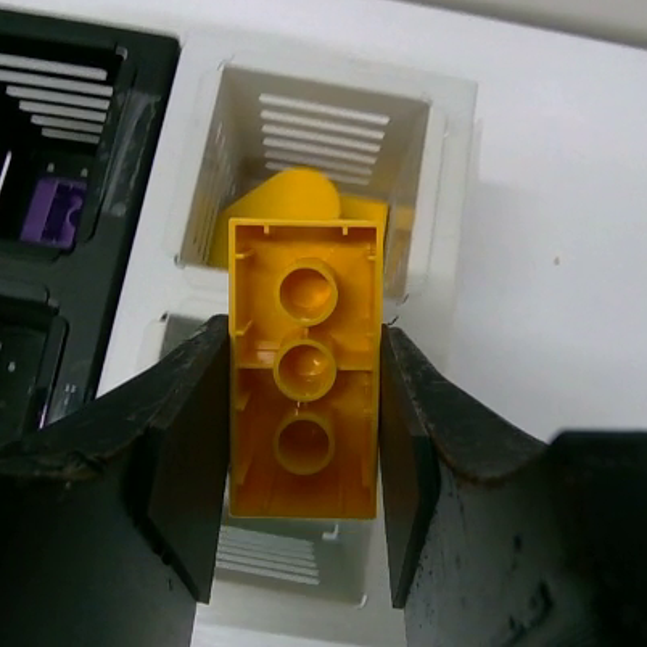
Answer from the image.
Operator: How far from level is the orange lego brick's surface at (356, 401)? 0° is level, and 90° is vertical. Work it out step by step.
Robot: Normal (right, down, forward): [0.02, -0.02, -1.00]
Up: [0.04, -0.16, -0.99]
Result: 8 degrees
